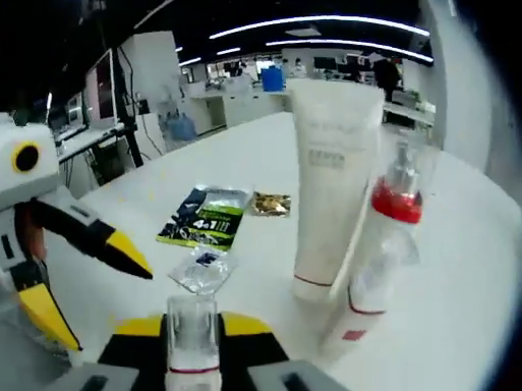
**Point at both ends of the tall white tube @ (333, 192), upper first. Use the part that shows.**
(338, 81) and (305, 299)

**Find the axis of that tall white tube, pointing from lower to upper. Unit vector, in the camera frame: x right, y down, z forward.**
x=0.00, y=-0.88, z=-0.48

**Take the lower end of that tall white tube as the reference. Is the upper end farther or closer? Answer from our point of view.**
closer

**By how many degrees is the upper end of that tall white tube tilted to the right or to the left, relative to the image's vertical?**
right by 9 degrees

